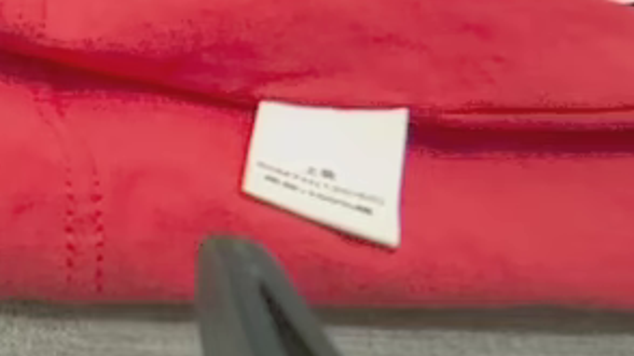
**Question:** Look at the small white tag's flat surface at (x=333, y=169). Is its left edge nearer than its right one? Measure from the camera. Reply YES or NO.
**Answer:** YES

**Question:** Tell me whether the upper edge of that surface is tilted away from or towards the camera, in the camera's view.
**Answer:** Away

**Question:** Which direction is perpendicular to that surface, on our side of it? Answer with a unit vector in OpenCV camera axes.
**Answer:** x=0.32, y=-0.65, z=-0.69

